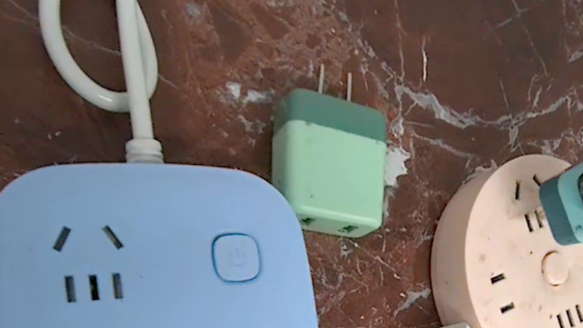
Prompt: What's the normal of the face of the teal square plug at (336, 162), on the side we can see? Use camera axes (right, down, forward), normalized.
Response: [0.33, -0.25, -0.91]

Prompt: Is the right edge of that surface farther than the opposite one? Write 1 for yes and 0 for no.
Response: 1

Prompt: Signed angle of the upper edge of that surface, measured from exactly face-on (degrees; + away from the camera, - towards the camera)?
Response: 16

